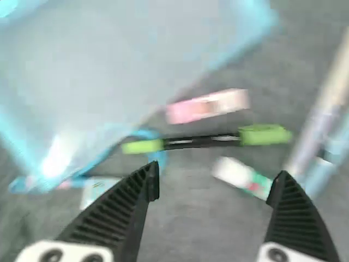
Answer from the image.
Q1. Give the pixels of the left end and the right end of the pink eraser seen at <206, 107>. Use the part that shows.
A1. <166, 117> and <248, 96>

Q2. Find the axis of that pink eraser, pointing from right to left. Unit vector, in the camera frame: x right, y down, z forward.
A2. [-0.97, 0.24, -0.08]

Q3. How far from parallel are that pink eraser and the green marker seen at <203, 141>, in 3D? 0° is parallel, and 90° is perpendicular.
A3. 9 degrees

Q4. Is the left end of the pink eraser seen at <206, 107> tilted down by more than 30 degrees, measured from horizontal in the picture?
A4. no

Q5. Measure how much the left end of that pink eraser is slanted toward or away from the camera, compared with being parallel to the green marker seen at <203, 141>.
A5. 0 degrees

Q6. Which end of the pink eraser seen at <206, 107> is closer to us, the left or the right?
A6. left

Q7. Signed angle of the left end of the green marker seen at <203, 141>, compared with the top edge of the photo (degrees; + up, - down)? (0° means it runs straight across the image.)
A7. -6

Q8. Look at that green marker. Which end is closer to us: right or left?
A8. left

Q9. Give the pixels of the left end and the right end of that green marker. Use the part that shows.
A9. <121, 149> and <291, 132>

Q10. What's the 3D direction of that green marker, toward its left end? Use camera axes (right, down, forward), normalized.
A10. [-0.99, 0.09, -0.09]

